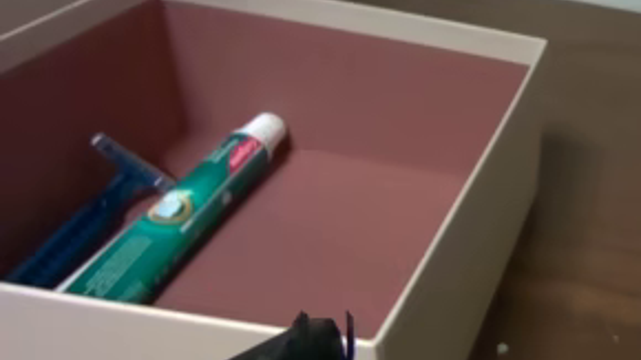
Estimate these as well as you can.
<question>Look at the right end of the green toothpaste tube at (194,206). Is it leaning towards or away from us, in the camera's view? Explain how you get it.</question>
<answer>Ends: right (282,120); left (93,306)
Axis, left to right (right, down, forward): x=0.46, y=-0.62, z=0.63
Result: away</answer>
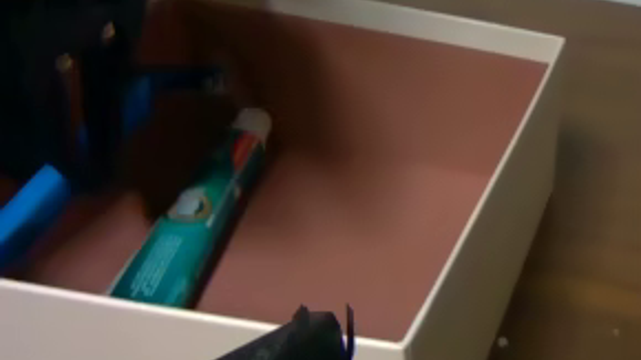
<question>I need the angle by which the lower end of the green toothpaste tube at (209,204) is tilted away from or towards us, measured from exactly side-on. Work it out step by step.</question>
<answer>Ends: lower (147,306); upper (264,111)
Axis, upper to lower (right, down, forward): x=-0.26, y=0.67, z=-0.70
Result: towards by 41°</answer>
